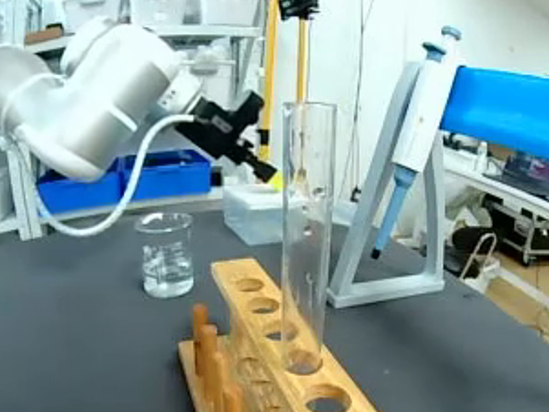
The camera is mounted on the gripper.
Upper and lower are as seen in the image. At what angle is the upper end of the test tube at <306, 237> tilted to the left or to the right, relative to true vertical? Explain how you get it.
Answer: Ends: upper <309, 102>; lower <299, 373>
Axis, lower to upper (right, down, forward): [0.00, -0.97, -0.25]
Up: [0.03, -0.97, -0.25]
Result: 2 deg left
